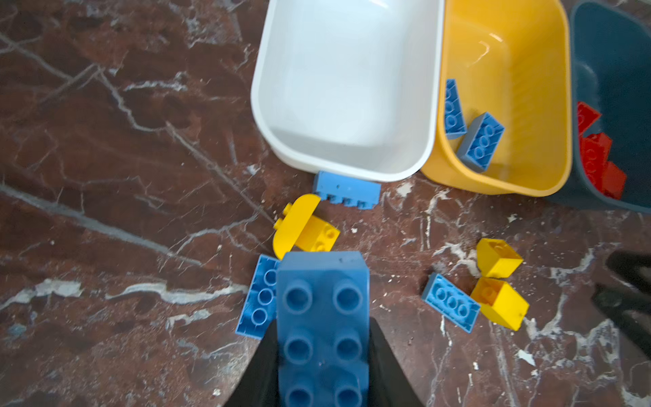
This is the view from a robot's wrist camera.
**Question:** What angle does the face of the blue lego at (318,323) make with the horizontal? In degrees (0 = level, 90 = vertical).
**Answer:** 18°

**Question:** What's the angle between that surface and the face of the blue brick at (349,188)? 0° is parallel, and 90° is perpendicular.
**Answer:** 14°

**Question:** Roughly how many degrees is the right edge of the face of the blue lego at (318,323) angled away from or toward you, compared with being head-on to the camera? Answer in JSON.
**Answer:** {"direction": "toward", "degrees": 4}

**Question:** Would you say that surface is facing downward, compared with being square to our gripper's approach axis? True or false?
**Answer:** false

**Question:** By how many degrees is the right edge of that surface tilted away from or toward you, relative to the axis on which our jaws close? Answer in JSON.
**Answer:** {"direction": "toward", "degrees": 3}

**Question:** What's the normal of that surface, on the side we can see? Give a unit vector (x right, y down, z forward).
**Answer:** x=-0.04, y=0.06, z=-1.00

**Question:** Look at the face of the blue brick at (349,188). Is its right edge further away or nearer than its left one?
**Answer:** further away

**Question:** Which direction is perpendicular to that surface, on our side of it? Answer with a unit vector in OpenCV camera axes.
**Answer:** x=0.20, y=-0.01, z=-0.98

